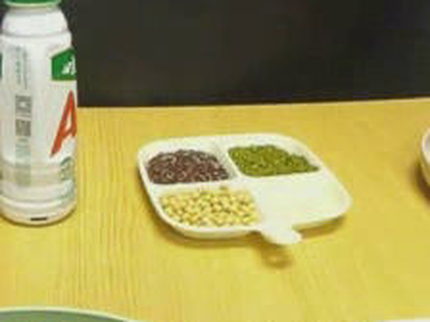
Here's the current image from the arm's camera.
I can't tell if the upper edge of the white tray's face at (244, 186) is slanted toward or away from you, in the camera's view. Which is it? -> Away
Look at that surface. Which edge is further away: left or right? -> Right
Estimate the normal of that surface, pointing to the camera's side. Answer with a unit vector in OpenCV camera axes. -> (0.09, -0.88, -0.47)
